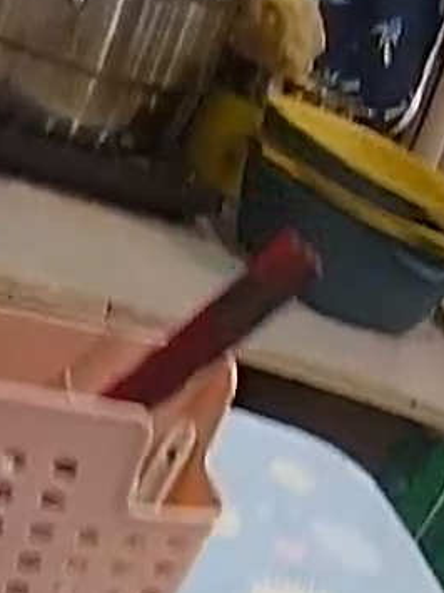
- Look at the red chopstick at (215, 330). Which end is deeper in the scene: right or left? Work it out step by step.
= Ends: right (311, 249); left (118, 411)
Axis, left to right (right, down, forward): x=0.75, y=-0.64, z=-0.15
Result: Left.
